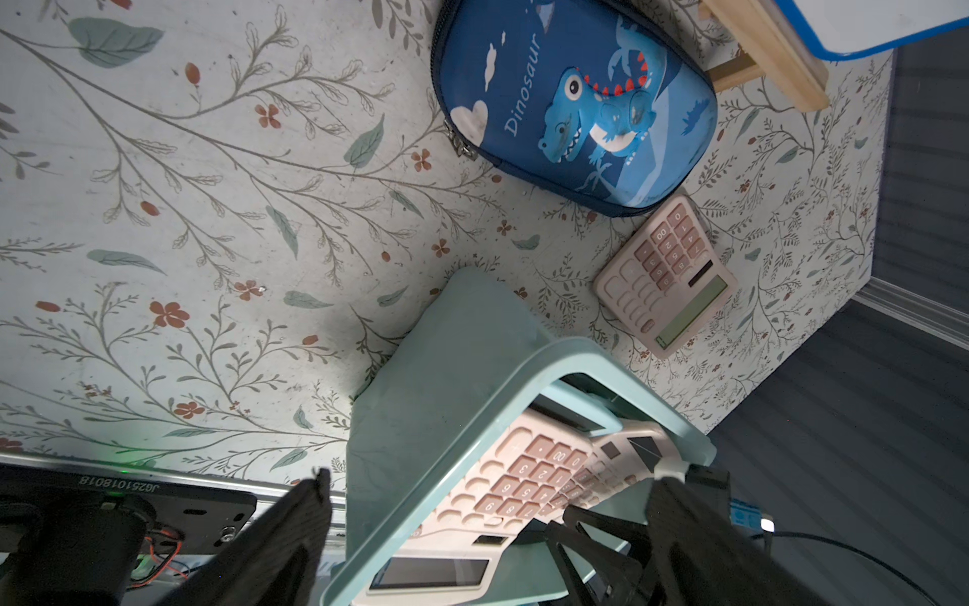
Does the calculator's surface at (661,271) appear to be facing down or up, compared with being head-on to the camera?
down

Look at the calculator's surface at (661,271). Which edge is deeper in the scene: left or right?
right

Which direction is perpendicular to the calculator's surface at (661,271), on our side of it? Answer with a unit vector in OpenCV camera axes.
(0.28, 0.44, -0.85)

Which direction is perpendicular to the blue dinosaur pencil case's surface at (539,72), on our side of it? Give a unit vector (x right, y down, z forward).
(0.36, 0.41, -0.84)

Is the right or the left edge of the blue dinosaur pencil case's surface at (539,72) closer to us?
left

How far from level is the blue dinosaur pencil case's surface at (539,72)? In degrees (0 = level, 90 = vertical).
8 degrees

